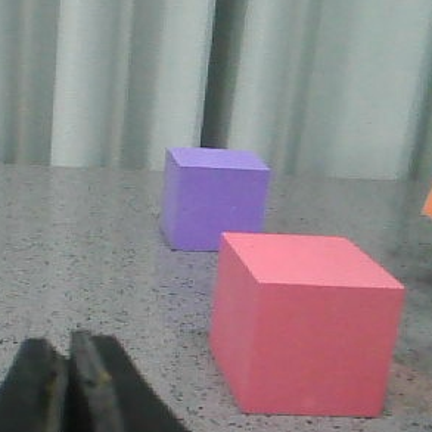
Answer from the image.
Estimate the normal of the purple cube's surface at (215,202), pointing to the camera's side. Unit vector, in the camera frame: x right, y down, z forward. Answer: x=0.21, y=0.35, z=-0.91
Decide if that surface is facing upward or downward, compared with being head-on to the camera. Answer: downward
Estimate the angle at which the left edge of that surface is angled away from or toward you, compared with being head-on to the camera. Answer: 13° toward me
